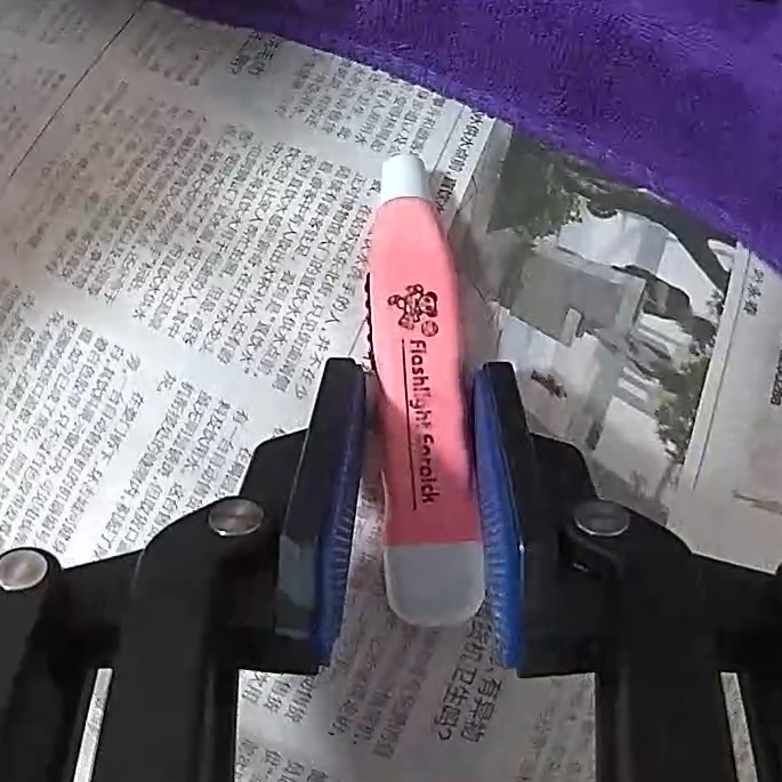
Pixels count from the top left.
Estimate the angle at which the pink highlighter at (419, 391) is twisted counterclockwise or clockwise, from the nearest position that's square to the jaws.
6° CCW.
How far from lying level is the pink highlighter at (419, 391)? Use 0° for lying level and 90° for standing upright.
1°.
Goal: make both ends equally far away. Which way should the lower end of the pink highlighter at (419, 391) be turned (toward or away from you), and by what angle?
Turn it 15° away from me.
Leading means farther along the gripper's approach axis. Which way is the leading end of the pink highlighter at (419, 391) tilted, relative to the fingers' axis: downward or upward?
Up.
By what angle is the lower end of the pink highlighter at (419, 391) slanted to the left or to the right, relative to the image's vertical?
5° right.
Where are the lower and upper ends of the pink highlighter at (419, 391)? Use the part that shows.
(440, 626) and (400, 155)
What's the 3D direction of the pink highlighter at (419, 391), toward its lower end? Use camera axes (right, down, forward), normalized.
[0.07, 0.97, -0.23]
